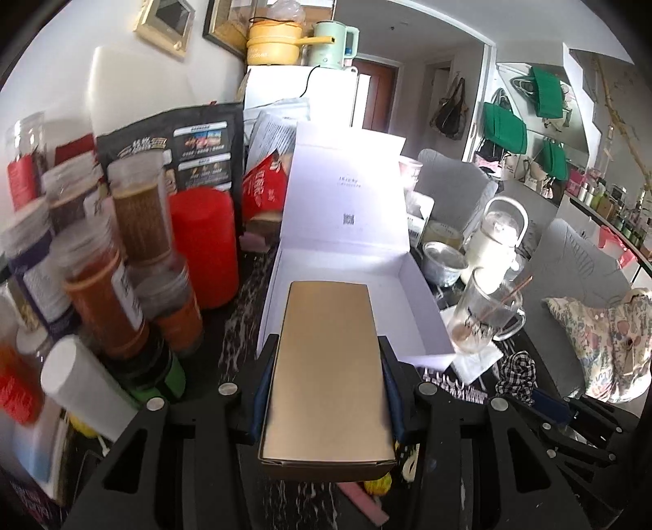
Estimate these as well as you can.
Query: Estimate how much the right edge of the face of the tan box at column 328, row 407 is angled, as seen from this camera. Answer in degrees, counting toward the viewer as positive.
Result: -4
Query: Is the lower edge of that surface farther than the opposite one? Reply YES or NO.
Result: NO
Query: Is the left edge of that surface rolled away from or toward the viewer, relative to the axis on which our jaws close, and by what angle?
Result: Toward the viewer by 2 deg
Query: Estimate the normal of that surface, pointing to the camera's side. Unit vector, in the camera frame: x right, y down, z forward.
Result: x=0.05, y=-0.86, z=-0.50
